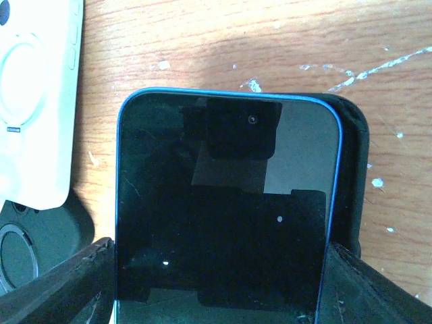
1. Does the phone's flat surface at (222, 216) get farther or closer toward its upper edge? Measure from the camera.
Closer.
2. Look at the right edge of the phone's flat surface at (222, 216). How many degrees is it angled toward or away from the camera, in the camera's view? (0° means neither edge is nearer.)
Toward the camera by 2°.
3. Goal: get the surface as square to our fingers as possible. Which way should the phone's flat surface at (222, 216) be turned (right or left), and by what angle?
Turn it right by 2°.
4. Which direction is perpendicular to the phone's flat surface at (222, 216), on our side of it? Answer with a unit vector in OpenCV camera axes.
[-0.06, 0.09, -0.99]
